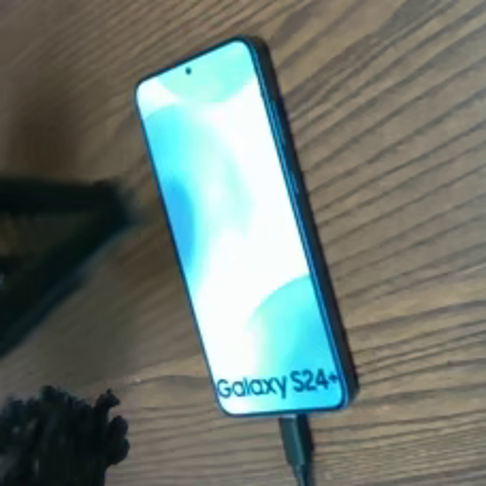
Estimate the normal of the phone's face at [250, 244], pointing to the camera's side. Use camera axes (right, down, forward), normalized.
(-0.68, 0.21, -0.71)
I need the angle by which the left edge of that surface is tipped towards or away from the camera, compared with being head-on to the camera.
Away by 43°.
